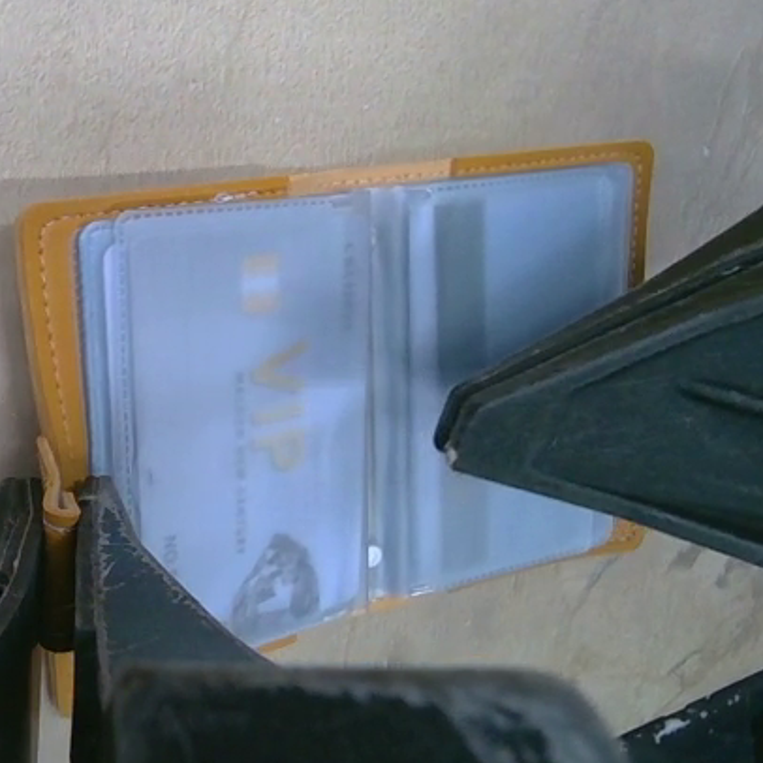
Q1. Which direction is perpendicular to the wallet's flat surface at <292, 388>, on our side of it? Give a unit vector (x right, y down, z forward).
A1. (0.66, 0.19, -0.73)

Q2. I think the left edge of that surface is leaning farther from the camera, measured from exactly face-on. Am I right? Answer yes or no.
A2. no

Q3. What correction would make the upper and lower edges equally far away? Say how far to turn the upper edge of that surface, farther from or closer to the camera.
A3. turn it 14° farther from the camera

